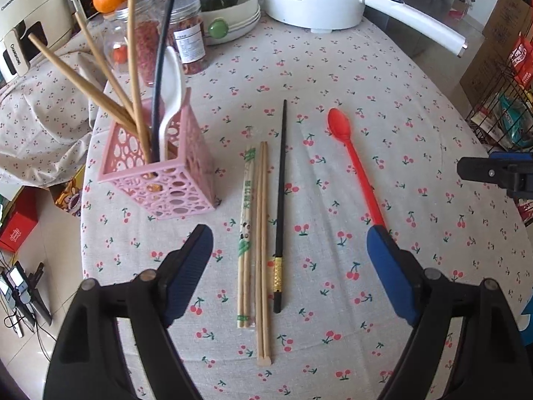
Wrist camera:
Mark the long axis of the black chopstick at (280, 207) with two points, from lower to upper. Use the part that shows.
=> (277, 313) and (285, 99)
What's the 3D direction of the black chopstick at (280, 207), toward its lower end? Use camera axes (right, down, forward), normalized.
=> x=-0.06, y=0.93, z=-0.37
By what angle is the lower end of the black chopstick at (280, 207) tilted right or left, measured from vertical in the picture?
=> left by 2 degrees
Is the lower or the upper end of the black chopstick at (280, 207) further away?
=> upper
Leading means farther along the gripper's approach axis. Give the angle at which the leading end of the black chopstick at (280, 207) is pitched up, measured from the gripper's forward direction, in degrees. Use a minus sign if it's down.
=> 44
